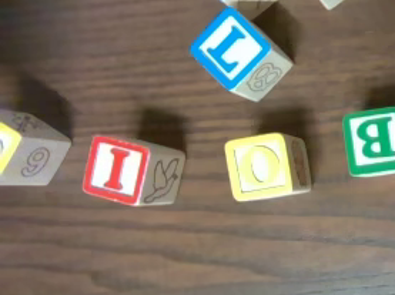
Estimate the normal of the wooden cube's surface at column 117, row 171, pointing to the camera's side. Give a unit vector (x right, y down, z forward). (-0.50, -0.08, -0.86)
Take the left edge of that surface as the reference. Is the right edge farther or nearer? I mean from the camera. nearer
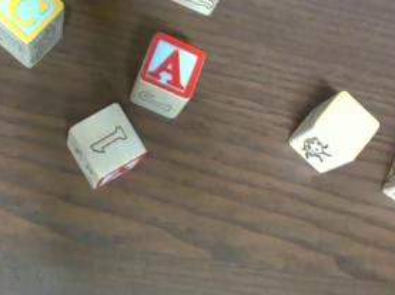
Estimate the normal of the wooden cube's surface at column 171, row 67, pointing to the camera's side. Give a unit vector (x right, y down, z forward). (0.29, -0.26, -0.92)
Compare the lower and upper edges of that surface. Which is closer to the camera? the lower edge
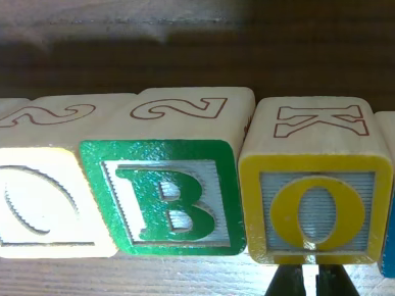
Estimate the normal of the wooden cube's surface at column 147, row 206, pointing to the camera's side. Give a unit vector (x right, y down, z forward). (-0.28, 0.45, -0.85)
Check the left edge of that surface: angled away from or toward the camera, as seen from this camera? away from the camera
